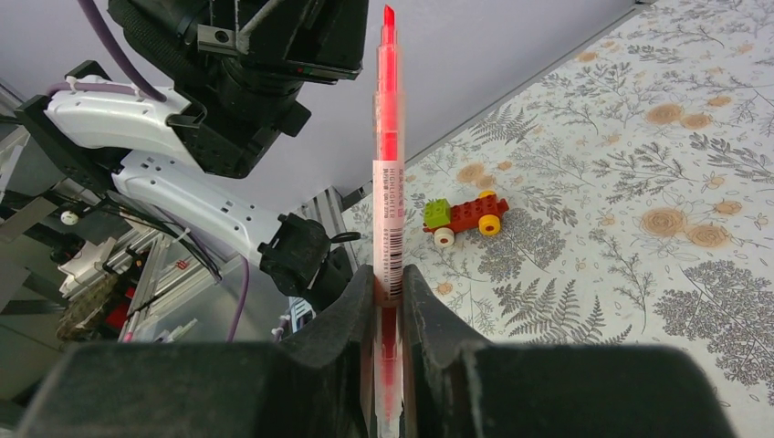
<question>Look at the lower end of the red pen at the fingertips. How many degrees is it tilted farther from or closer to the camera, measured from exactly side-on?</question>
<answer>farther from the camera by 10 deg</answer>
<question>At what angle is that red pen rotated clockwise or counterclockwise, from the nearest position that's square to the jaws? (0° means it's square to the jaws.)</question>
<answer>clockwise by 1 deg</answer>
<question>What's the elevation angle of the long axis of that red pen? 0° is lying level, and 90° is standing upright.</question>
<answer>46 deg</answer>
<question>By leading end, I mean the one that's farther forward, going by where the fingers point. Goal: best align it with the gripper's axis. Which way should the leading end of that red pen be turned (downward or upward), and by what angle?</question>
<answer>turn it downward by 48 deg</answer>
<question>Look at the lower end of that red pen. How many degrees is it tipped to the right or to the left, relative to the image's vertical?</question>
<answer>0 deg</answer>
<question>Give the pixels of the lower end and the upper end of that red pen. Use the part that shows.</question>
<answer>column 388, row 437 and column 389, row 5</answer>
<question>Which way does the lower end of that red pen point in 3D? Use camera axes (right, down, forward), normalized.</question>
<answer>(0.00, 0.99, 0.13)</answer>
